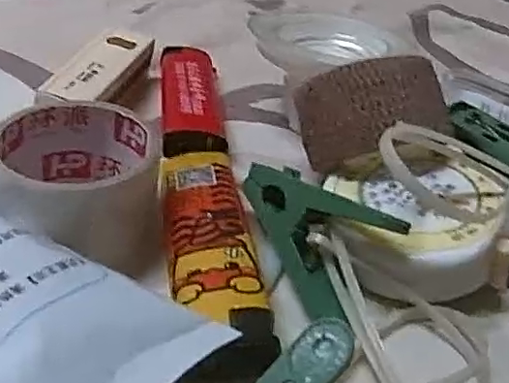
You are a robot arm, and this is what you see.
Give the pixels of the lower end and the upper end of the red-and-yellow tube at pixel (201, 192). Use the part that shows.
(223, 340) and (180, 45)

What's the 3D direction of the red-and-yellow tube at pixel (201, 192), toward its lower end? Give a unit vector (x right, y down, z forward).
(0.15, 0.59, -0.79)

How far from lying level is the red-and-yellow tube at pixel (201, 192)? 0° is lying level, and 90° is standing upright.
3 degrees

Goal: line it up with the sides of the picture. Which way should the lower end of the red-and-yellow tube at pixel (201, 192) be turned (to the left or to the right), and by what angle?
turn it left by 8 degrees

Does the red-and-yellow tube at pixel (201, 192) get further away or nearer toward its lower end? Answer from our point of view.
nearer

